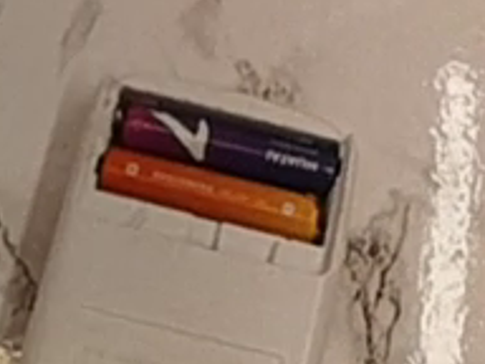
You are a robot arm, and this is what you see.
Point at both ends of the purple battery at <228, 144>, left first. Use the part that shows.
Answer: <118, 117> and <339, 172>
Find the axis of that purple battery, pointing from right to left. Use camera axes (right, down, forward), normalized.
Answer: (-0.97, -0.24, -0.09)
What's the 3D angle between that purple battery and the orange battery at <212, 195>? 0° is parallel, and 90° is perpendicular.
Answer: 1°
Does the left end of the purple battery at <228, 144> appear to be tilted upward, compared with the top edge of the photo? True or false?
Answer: True
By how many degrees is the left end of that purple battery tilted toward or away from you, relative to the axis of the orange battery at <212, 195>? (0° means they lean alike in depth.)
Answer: 1° away
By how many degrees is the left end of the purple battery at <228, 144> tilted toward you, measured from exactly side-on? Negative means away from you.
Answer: 4
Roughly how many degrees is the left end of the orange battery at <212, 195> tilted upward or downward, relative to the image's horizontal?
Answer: 15° up
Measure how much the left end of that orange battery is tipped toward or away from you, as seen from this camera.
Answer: 4° toward
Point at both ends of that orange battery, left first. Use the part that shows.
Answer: <100, 166> and <323, 224>
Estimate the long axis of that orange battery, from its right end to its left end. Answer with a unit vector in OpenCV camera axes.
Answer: (-0.96, -0.25, -0.10)
